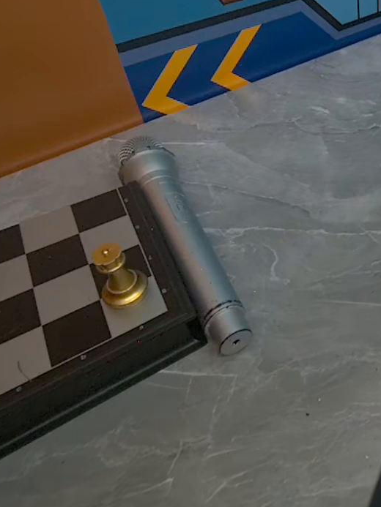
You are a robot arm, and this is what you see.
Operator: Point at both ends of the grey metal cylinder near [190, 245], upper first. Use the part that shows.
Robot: [138, 136] and [239, 350]
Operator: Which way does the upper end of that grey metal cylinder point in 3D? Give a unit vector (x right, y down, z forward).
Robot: (-0.33, -0.70, 0.63)
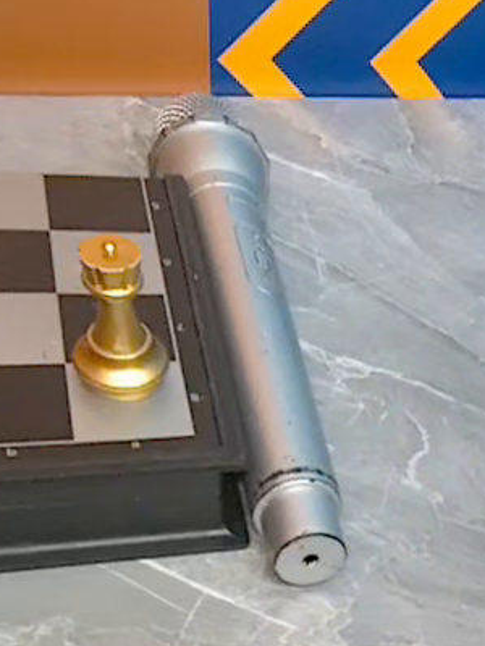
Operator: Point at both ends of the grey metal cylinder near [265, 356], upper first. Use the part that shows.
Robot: [208, 101] and [315, 583]
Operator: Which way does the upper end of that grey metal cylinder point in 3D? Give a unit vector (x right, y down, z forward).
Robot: (-0.12, -0.66, 0.74)
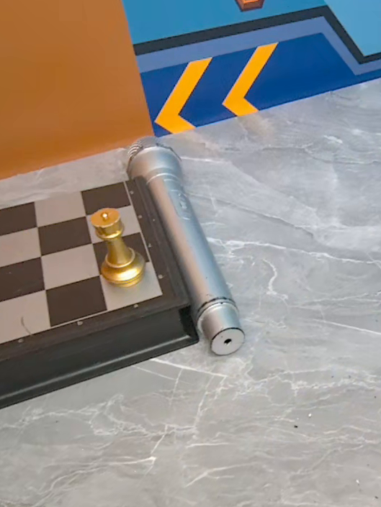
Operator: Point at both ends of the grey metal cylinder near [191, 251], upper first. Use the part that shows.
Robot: [145, 137] and [232, 352]
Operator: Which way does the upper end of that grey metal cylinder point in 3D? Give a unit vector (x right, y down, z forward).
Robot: (-0.25, -0.63, 0.73)
